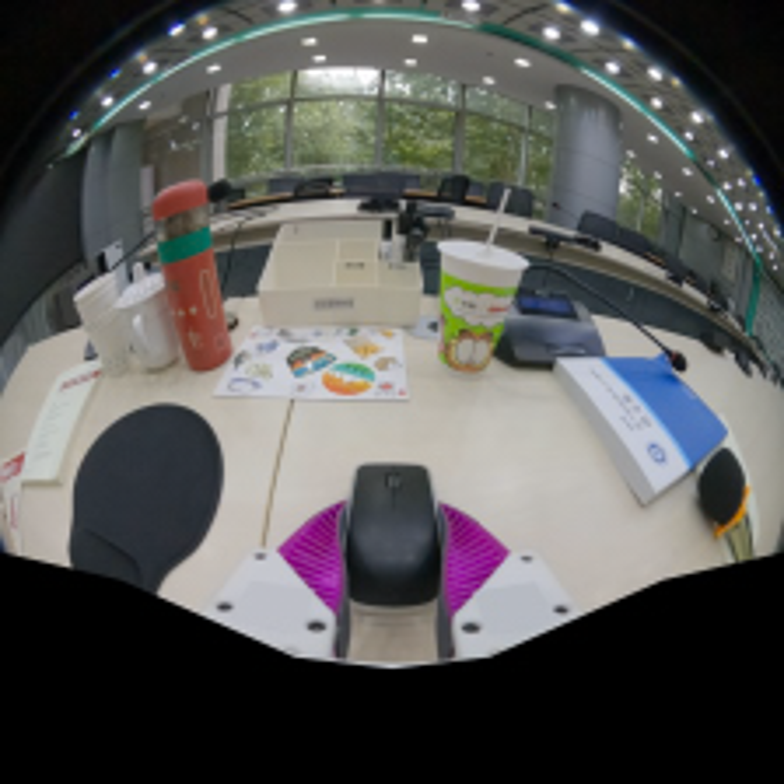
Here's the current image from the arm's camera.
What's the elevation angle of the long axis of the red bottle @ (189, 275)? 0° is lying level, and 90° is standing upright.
87°
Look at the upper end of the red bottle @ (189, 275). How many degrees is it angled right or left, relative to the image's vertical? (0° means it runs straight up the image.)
10° left
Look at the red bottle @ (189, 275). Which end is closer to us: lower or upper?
upper
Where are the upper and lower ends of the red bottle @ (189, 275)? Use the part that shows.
(179, 184) and (213, 368)
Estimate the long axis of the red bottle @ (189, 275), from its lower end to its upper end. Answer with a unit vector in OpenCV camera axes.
x=0.03, y=-0.78, z=-0.63
